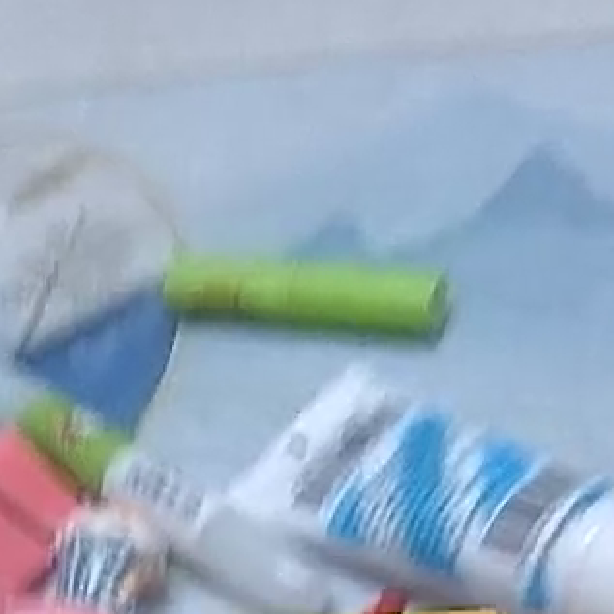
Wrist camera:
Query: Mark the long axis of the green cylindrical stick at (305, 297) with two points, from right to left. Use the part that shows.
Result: (450, 310) and (159, 284)
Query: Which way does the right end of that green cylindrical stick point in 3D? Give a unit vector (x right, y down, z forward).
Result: [0.91, 0.08, -0.40]
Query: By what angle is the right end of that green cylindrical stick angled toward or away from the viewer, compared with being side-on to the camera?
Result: Toward the viewer by 24°.
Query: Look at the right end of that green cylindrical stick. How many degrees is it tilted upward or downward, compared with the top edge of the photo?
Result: Downward by 5°.
